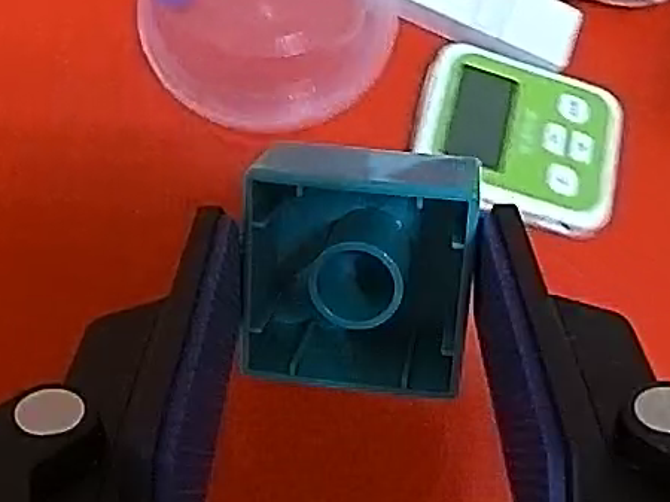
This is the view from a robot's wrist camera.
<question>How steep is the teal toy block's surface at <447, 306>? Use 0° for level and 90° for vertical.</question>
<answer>42°</answer>
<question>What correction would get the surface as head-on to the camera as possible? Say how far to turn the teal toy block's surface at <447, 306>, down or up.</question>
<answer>turn it 22° up</answer>
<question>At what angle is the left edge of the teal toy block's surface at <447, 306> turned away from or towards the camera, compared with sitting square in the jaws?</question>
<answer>5° away from the camera</answer>
